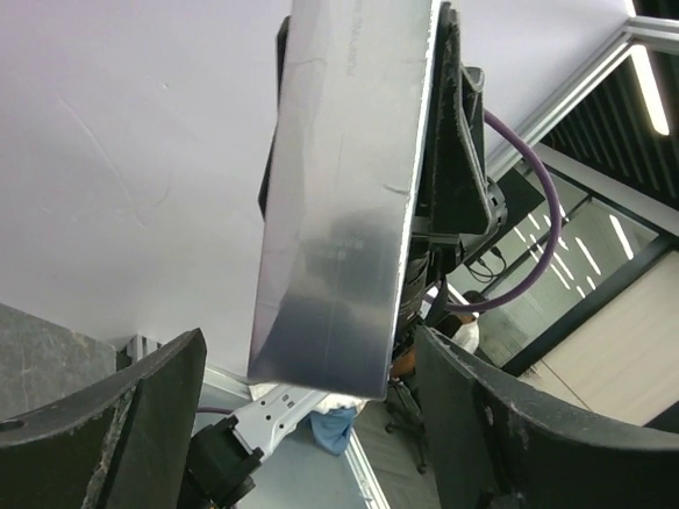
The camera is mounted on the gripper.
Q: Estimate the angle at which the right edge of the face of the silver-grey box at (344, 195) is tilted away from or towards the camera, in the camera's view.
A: 2 degrees towards the camera.
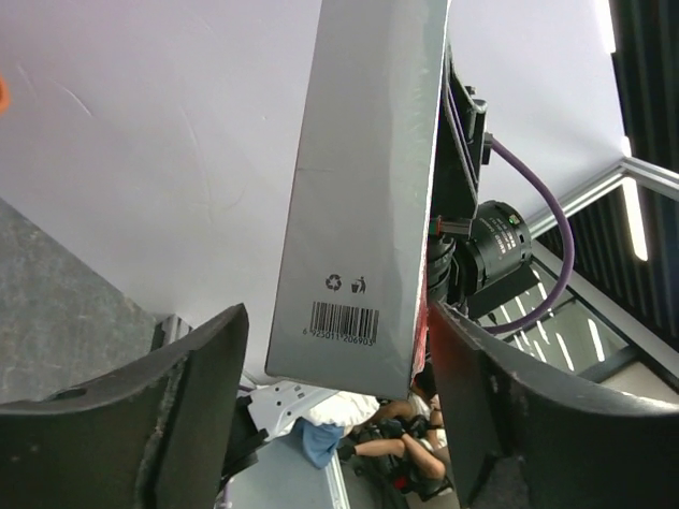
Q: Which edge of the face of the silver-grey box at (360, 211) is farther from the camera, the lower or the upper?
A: The upper edge.
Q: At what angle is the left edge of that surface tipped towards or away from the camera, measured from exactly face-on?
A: 3 degrees away from the camera.
